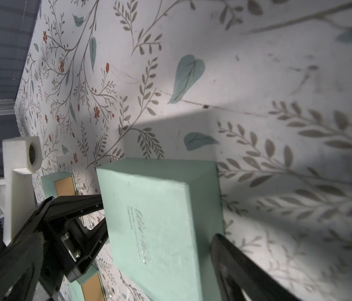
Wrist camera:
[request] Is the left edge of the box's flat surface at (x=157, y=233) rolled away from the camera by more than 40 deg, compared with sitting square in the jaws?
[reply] yes
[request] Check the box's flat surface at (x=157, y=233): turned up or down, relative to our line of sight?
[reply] down
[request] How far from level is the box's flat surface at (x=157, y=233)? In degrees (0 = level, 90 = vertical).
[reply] 0 deg
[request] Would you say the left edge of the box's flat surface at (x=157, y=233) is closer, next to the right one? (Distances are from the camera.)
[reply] no
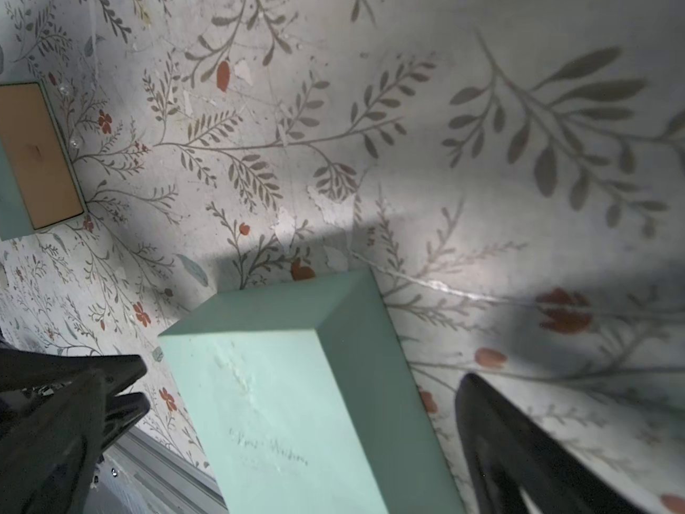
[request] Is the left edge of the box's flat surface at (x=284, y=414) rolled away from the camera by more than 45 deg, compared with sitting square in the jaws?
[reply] no
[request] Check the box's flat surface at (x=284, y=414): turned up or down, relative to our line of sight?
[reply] down
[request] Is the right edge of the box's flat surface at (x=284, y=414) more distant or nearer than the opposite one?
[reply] nearer
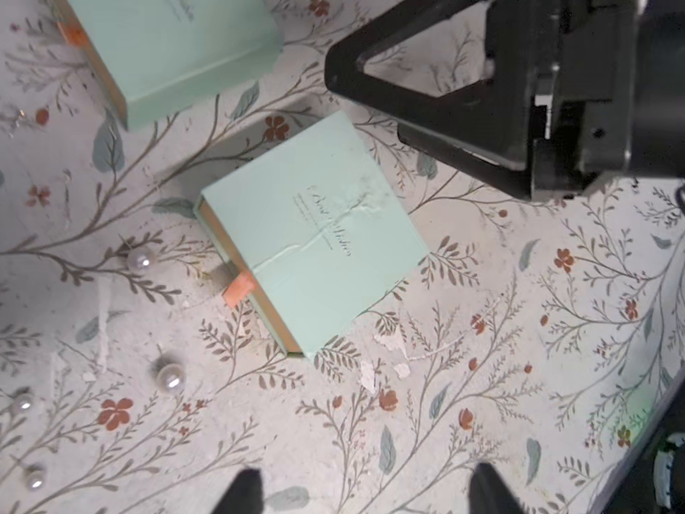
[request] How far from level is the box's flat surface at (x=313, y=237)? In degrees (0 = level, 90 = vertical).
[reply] 1 deg
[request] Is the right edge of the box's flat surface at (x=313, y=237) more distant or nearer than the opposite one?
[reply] more distant
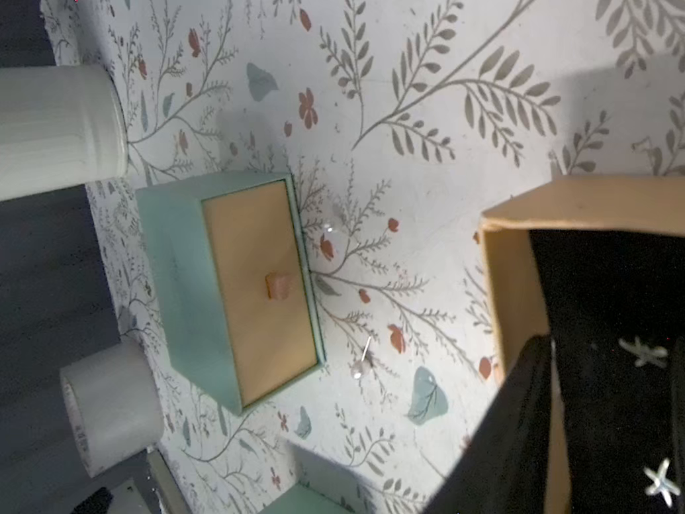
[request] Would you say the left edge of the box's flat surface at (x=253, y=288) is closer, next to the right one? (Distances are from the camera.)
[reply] yes
